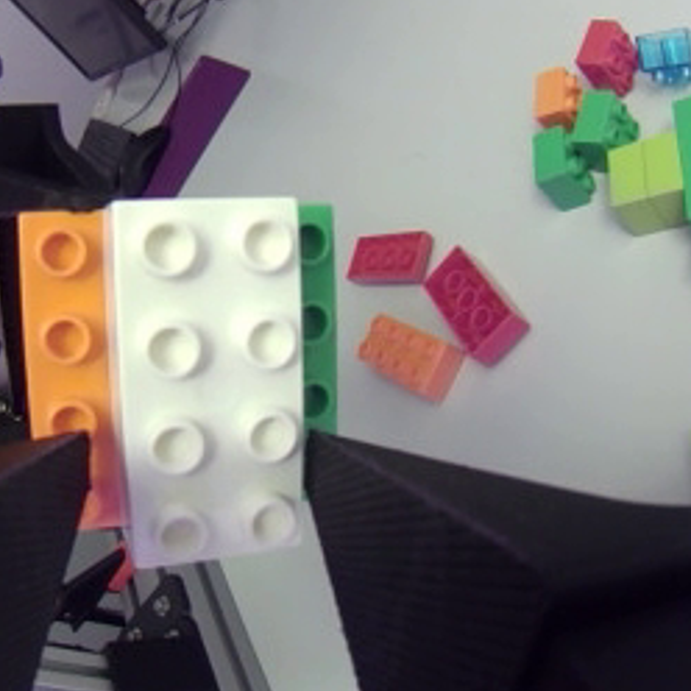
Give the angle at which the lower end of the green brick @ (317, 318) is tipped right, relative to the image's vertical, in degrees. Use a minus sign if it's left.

2

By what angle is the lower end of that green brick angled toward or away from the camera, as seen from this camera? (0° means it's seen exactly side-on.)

Away by 3 degrees

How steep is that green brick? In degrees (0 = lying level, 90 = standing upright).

24 degrees

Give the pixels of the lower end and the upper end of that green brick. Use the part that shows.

(319, 433) and (313, 204)

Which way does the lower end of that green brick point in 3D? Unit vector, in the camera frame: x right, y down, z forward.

[0.02, 1.00, 0.09]

